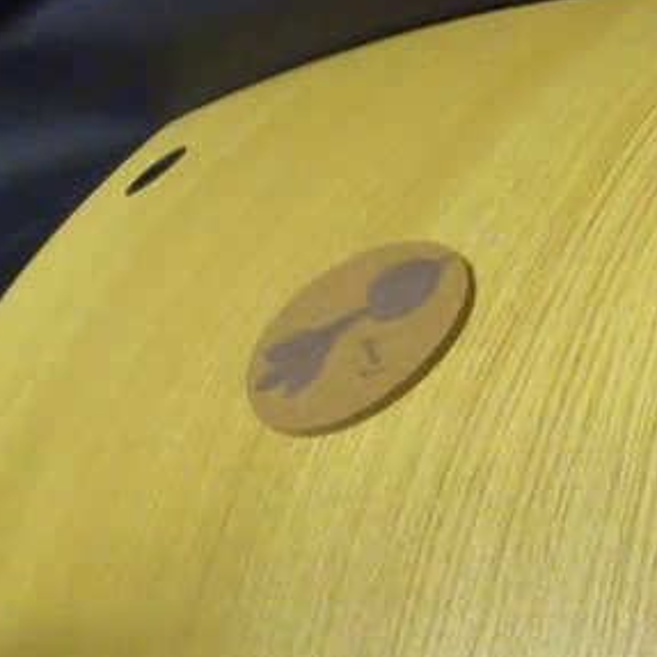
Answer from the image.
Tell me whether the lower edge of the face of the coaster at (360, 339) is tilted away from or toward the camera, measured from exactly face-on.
toward
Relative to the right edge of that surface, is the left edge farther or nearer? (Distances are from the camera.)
farther
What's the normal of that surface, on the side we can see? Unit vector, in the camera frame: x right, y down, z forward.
x=-0.55, y=-0.61, z=-0.58
